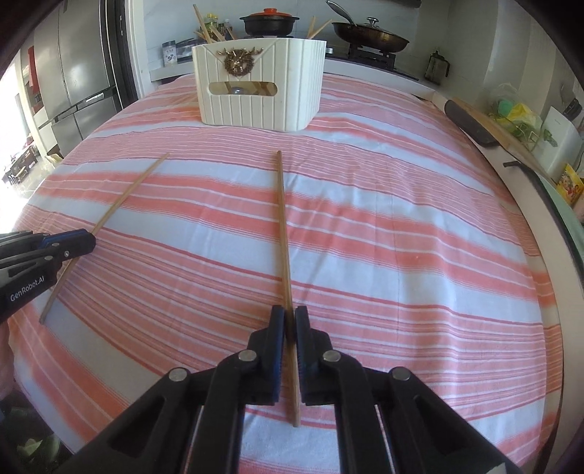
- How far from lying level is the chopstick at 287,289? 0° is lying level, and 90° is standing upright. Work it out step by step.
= Ends: upper 278,151; lower 297,427
Axis, lower to upper (right, down, forward): (-0.07, -0.78, 0.62)
Up: (0.06, -0.60, -0.79)
Result: 1°
